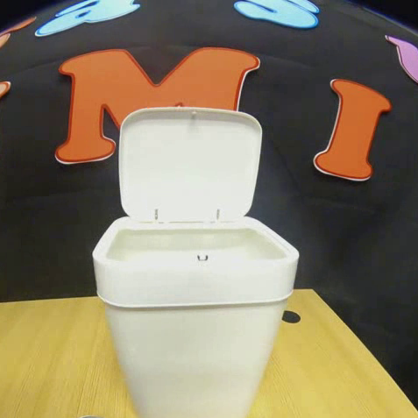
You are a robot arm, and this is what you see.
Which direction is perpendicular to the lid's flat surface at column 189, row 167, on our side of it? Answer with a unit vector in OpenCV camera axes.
[0.19, 0.21, -0.96]
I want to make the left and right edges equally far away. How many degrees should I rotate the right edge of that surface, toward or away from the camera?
turn it 7 degrees toward the camera
